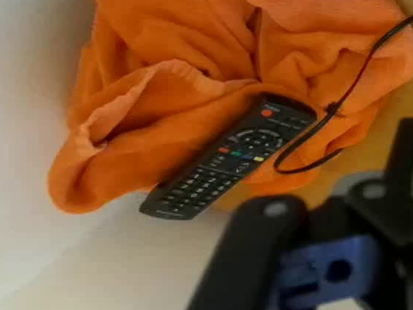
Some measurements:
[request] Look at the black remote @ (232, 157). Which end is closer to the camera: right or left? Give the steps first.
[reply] Ends: left (152, 223); right (303, 99)
Axis, right to left (right, down, forward): x=-0.47, y=0.44, z=0.76
Result: the right end
